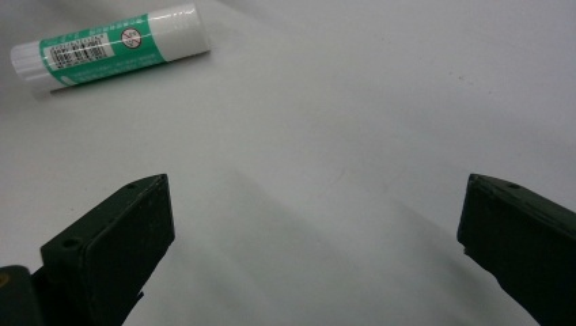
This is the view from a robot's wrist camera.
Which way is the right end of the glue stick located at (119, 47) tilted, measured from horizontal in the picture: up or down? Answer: Up.
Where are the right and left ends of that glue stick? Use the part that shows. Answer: (203, 26) and (16, 72)
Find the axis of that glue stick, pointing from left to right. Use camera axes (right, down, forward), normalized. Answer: x=0.96, y=-0.27, z=0.06
